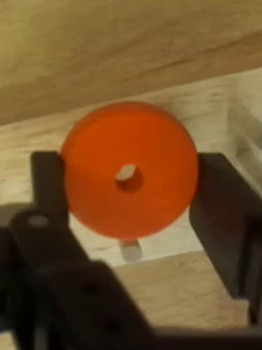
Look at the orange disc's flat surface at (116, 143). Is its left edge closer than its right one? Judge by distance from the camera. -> yep
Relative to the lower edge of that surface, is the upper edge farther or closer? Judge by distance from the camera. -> closer
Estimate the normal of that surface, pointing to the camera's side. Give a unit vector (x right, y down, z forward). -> (0.16, 0.22, -0.96)
